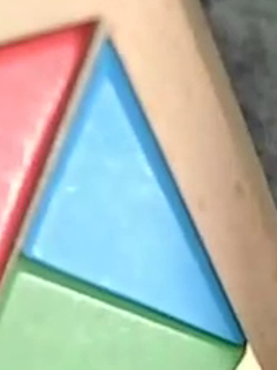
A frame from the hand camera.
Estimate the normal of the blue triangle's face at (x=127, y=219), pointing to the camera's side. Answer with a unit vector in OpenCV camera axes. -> (-0.21, 0.53, -0.82)
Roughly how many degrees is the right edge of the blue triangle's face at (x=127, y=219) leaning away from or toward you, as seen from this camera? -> Toward me by 15°
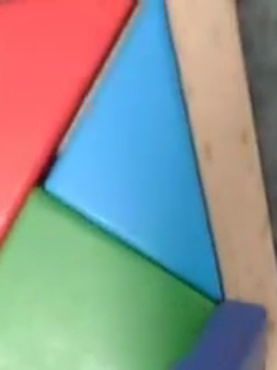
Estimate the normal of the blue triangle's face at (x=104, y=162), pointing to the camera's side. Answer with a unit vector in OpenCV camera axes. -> (-0.12, 0.24, -0.96)
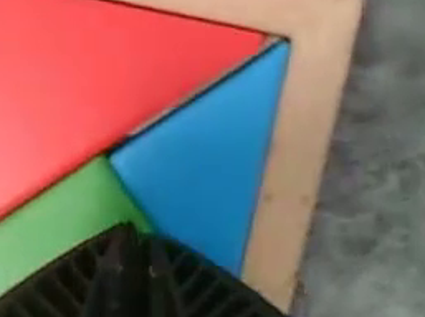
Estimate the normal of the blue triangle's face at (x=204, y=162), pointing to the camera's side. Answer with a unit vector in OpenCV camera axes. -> (0.06, 0.26, -0.96)
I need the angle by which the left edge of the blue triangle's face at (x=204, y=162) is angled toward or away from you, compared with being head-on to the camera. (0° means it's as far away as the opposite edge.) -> Toward me by 3°
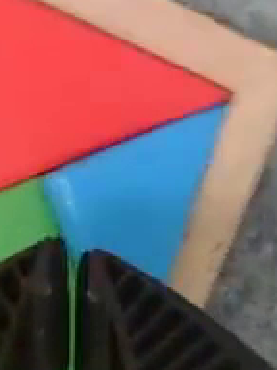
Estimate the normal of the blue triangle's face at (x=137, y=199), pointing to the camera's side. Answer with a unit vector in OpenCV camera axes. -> (0.20, 0.01, -0.98)
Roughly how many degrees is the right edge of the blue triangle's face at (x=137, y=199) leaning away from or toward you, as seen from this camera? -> Away from me by 11°
